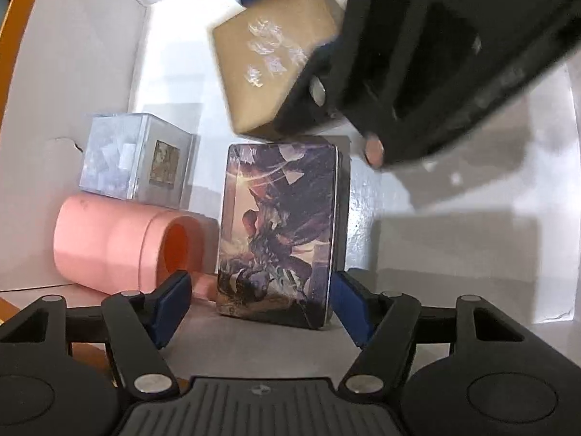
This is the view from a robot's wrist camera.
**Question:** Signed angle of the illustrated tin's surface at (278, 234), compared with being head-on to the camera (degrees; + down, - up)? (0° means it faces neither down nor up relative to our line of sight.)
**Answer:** 0

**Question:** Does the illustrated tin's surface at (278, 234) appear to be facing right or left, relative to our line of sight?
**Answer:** Left

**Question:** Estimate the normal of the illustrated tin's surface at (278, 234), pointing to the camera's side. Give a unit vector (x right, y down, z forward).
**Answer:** x=-0.28, y=-0.04, z=-0.96

